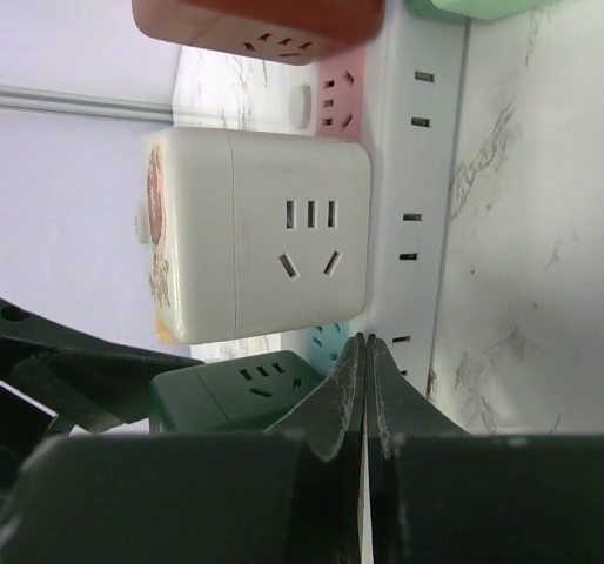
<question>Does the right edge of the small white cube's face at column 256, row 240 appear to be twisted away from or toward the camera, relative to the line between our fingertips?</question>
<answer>away</answer>
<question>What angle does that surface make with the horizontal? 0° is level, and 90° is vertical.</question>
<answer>85°</answer>
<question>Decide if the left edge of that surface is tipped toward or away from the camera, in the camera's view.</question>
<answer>toward</answer>
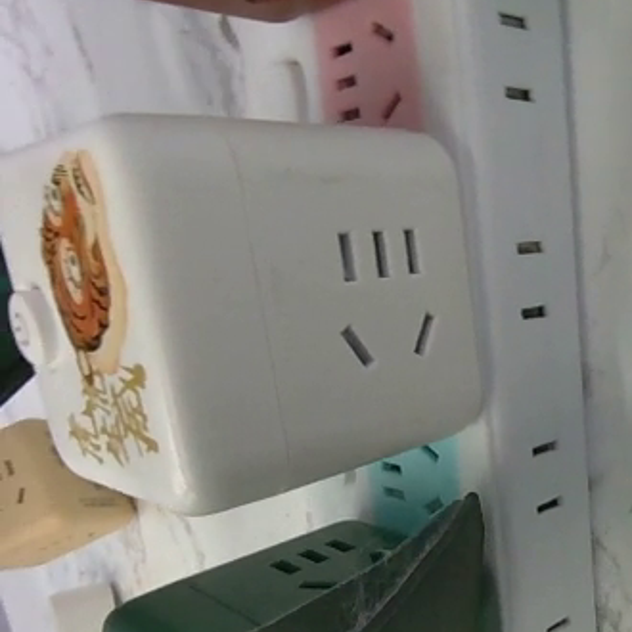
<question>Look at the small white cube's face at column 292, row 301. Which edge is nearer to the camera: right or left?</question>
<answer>left</answer>
